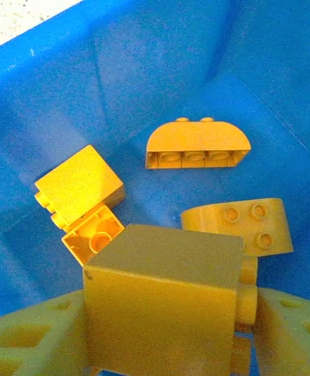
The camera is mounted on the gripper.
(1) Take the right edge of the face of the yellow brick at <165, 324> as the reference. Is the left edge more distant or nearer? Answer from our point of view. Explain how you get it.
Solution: Normal (right, down, forward): x=-0.23, y=0.19, z=-0.95
Result: more distant
